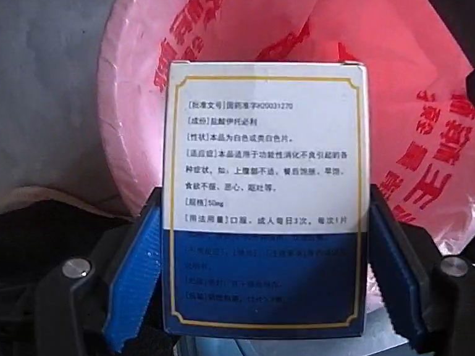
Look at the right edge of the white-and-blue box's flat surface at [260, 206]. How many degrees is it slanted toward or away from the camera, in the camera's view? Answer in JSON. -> {"direction": "toward", "degrees": 2}
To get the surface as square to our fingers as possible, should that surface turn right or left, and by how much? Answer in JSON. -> {"turn": "right", "degrees": 2}
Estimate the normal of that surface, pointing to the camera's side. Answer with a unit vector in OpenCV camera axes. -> [-0.10, 0.00, -1.00]
